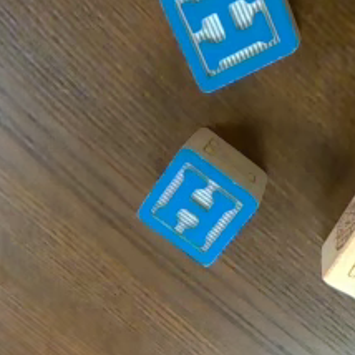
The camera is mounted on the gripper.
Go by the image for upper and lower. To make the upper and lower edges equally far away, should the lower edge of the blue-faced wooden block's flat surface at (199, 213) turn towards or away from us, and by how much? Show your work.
Normal (right, down, forward): x=-0.16, y=0.33, z=-0.93
Result: turn it 23° towards us
